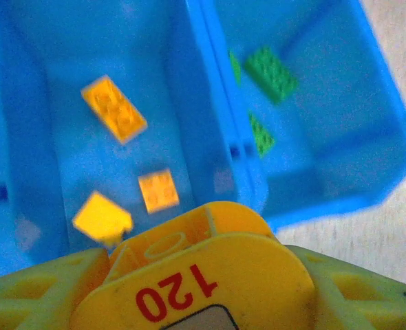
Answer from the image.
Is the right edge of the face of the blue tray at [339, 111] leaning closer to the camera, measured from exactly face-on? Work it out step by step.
Normal (right, down, forward): (-0.94, 0.12, -0.31)
Result: Yes
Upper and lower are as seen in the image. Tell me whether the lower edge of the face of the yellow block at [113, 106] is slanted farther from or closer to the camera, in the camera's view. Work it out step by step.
Normal (right, down, forward): (0.30, -0.18, -0.94)
Result: Closer to the camera
